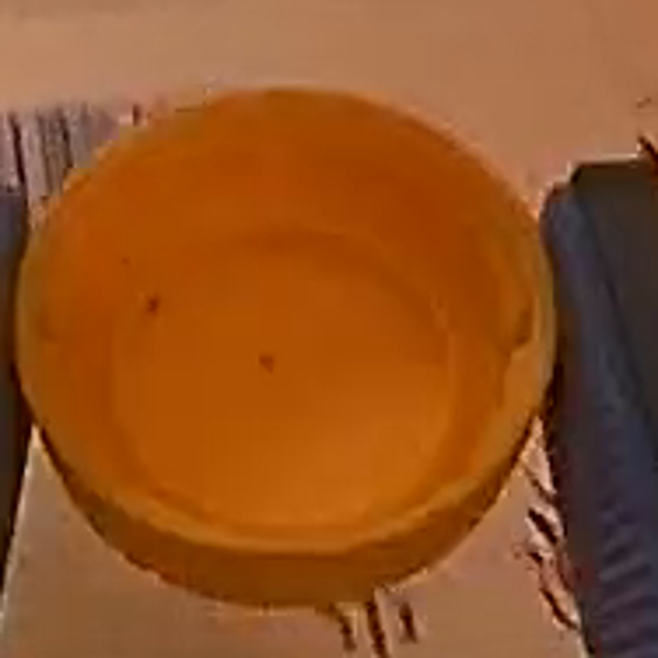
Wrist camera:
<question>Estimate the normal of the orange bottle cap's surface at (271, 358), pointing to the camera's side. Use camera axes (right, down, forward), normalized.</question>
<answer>(0.12, -0.32, -0.94)</answer>
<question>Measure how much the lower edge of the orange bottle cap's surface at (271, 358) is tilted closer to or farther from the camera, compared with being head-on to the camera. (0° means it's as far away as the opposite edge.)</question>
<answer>18 deg closer</answer>
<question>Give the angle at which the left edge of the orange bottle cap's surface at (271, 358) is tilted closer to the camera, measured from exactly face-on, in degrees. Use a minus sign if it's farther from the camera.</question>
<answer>6</answer>
